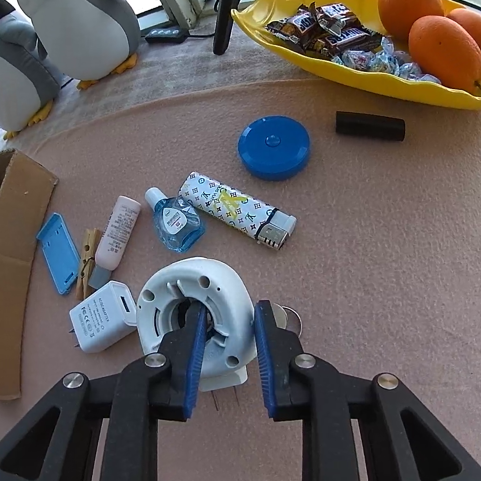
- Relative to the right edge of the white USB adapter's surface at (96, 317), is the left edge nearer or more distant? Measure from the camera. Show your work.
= Normal (right, down, forward): x=-0.21, y=-0.29, z=-0.93
Result: More distant
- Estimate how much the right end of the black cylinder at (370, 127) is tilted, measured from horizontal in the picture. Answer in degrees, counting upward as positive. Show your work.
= Ends: right (405, 132); left (335, 123)
Result: -7
